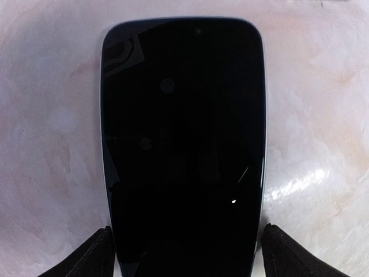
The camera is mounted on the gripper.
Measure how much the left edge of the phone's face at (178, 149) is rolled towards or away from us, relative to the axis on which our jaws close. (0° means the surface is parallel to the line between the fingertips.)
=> 0°.
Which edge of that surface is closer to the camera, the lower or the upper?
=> Upper.
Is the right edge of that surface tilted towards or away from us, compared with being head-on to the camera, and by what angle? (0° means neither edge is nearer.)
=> 2° towards.
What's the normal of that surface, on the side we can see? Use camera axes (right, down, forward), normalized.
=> (-0.01, 0.10, -0.99)
